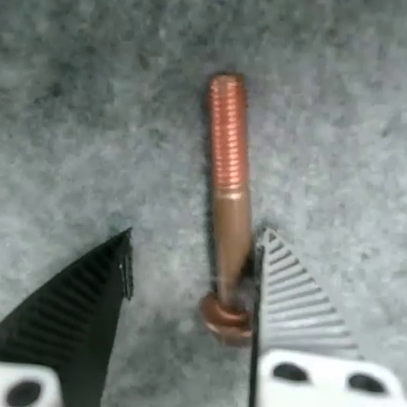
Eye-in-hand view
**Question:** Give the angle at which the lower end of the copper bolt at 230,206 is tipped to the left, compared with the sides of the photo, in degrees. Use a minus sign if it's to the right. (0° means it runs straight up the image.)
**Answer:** 1

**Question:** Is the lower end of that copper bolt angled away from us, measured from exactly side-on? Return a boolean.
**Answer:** true

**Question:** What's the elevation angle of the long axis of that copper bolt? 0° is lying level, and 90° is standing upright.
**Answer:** 0 deg

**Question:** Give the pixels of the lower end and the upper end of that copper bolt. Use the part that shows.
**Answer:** 227,343 and 234,74

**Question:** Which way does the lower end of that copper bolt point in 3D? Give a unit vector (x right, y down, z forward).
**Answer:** (0.00, 0.91, 0.42)

